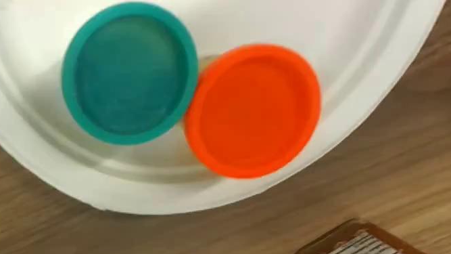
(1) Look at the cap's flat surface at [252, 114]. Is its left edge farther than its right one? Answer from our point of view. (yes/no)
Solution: no
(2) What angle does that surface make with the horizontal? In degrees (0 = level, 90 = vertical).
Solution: 2 degrees
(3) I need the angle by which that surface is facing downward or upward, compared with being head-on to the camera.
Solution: down by 10 degrees
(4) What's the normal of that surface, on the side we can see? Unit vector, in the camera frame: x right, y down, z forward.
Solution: x=0.34, y=0.19, z=-0.92
